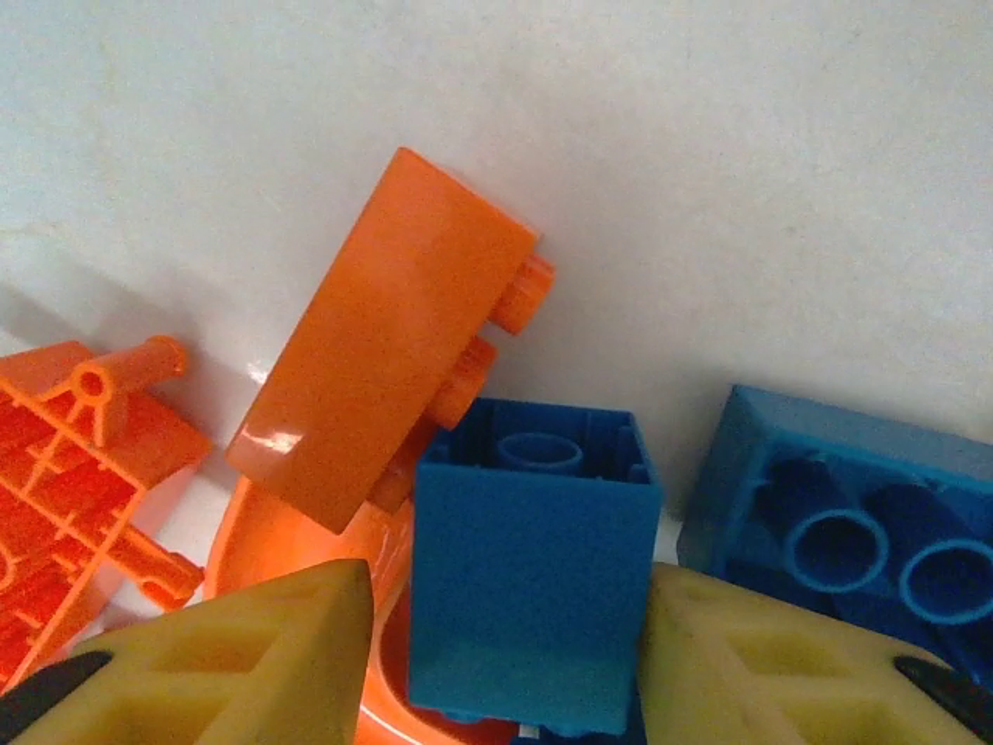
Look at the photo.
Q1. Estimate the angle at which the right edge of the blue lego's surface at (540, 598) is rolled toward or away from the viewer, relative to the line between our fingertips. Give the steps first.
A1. Normal (right, down, forward): [-0.05, 0.19, -0.98]
Line between the fingertips: [1.00, 0.01, 0.00]
Result: 3° toward

